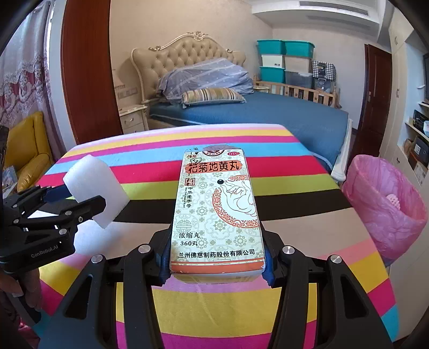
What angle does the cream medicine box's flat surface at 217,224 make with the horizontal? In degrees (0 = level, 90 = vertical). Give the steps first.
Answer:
Normal (right, down, forward): (-0.07, -0.69, -0.72)
Up: (-0.05, -0.81, -0.59)
Result: 10°.
